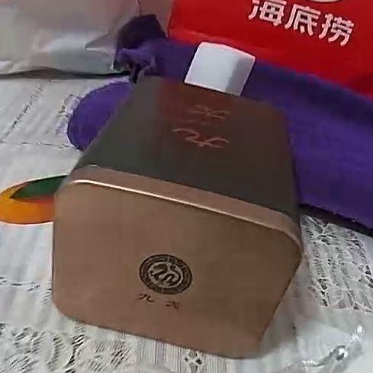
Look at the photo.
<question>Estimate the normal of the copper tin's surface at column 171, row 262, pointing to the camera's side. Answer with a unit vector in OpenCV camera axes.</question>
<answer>(-0.11, 0.44, -0.89)</answer>
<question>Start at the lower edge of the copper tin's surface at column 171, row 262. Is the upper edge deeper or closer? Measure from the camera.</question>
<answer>Closer</answer>
